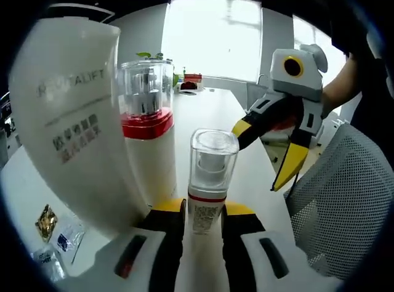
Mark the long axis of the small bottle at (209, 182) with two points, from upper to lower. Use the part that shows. (216, 130) and (199, 234)
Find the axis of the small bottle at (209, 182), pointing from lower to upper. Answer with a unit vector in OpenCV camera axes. (0.06, -0.88, -0.47)
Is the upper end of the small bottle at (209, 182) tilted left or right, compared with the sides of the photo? right
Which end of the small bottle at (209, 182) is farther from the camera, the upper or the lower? the lower end
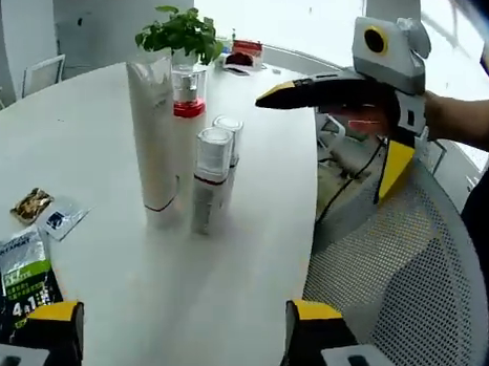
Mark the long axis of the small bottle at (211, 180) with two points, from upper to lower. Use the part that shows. (217, 127) and (204, 233)
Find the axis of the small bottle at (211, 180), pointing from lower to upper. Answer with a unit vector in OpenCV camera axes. (0.19, -0.79, -0.59)
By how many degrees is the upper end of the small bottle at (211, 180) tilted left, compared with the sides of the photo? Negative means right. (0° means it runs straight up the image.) -7
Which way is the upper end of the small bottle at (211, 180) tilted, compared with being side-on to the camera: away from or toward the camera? toward the camera
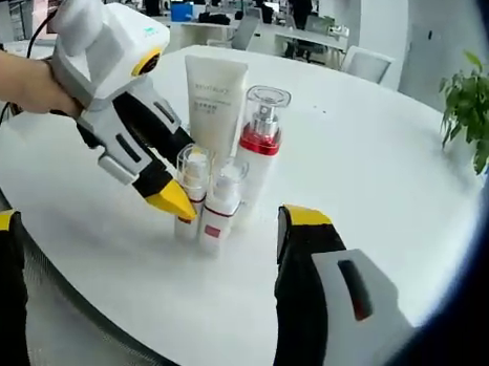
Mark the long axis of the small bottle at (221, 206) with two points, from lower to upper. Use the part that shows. (206, 252) and (233, 158)
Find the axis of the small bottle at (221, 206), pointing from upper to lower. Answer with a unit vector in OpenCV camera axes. (-0.22, 0.77, 0.60)
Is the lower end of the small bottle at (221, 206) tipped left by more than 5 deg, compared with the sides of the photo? yes
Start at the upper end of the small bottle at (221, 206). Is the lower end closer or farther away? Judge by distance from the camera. farther away
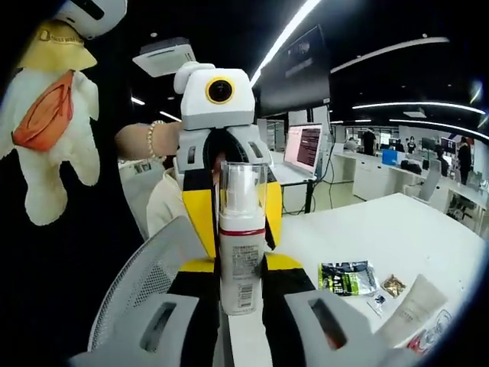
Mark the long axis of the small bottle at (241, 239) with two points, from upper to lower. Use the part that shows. (244, 162) and (237, 315)
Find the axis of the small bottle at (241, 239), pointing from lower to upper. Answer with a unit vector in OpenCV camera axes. (0.04, -1.00, 0.00)
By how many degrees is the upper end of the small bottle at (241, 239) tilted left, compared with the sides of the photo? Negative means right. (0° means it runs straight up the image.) -3
